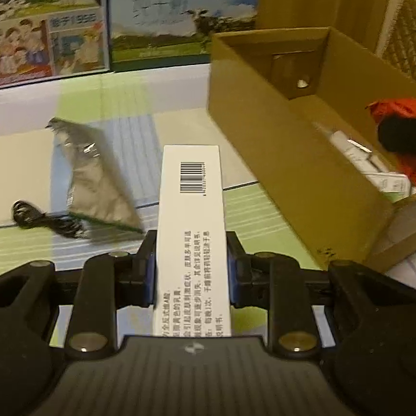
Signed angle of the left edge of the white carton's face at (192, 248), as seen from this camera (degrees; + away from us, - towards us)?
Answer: 0
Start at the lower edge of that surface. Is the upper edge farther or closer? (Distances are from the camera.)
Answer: Farther
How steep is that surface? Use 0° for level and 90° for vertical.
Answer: 6°
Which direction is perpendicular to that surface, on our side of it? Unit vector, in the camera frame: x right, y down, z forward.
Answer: (0.03, -0.59, -0.81)
